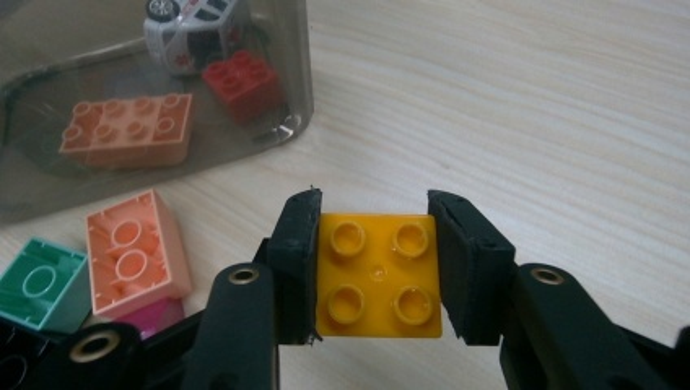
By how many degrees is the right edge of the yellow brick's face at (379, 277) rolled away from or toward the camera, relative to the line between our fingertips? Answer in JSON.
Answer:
{"direction": "none", "degrees": 0}
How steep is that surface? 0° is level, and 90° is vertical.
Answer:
10°.
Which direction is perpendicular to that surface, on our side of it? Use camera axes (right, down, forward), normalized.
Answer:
(0.00, -0.32, -0.95)
